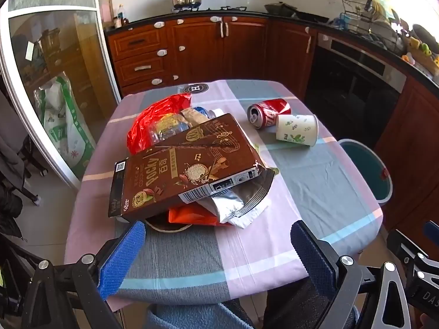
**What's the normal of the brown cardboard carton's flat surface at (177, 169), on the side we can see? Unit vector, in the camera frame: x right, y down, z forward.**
[-0.27, -0.60, -0.76]

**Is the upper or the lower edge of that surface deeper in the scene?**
upper

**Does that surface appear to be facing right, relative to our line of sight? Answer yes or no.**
no

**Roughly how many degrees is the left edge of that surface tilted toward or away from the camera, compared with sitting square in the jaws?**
away by 17 deg

